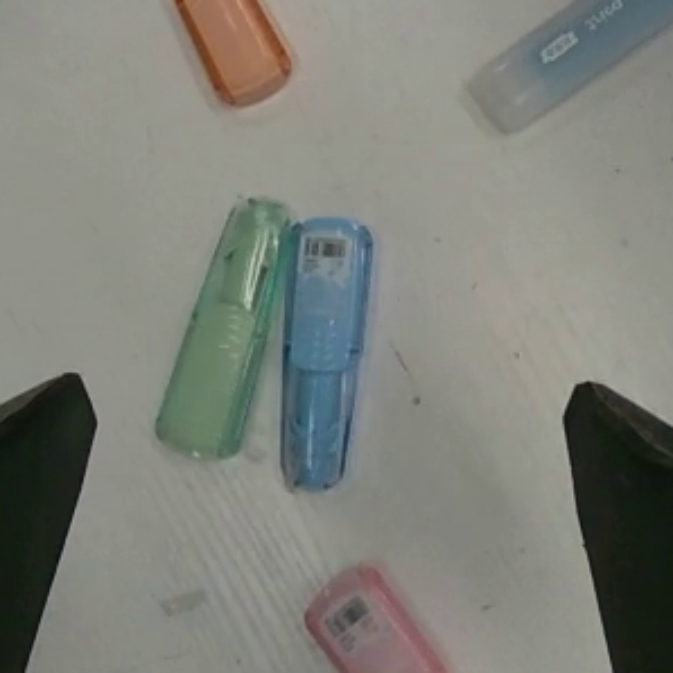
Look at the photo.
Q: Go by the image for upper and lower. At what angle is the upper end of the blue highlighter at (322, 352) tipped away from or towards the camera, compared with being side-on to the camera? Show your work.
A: Ends: upper (337, 218); lower (307, 489)
Axis, lower to upper (right, down, forward): (0.11, -0.99, 0.05)
Result: 2° away.
